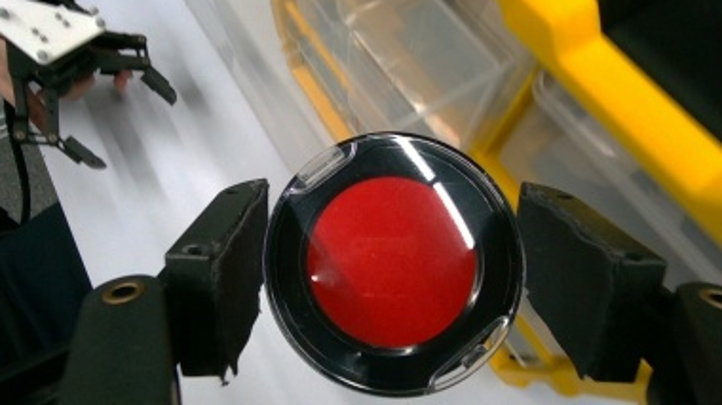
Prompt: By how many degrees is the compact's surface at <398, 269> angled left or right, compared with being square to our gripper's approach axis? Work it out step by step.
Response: Normal (right, down, forward): x=0.03, y=-0.17, z=-0.99
Fingers: x=-0.03, y=-0.35, z=0.94
Result: 0 degrees

